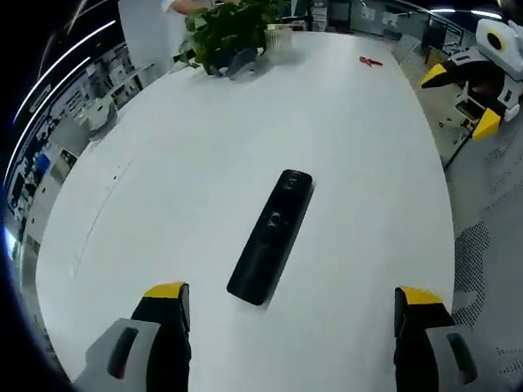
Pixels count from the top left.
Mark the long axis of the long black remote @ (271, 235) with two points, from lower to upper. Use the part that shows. (243, 299) and (301, 171)
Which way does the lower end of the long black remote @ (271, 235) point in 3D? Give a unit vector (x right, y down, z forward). x=-0.43, y=0.80, z=-0.42
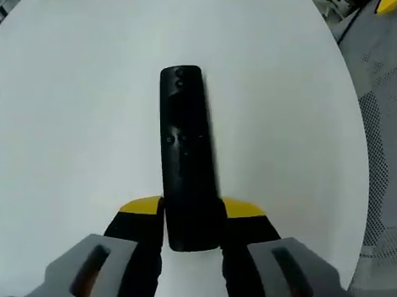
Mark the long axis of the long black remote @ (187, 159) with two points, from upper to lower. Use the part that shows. (181, 66) and (195, 251)
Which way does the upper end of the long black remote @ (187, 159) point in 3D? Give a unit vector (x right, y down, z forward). x=-0.09, y=-0.97, z=0.22
